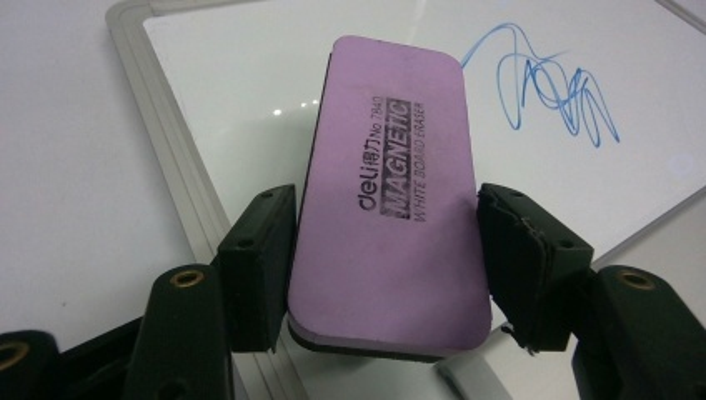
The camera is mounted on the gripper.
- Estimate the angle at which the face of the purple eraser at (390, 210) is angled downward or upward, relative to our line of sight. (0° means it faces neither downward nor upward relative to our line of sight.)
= 27° up
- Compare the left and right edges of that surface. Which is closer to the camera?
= left
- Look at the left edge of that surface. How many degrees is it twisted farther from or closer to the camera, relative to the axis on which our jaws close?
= 9° closer
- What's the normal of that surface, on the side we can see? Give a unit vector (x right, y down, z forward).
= x=0.15, y=-0.47, z=-0.87
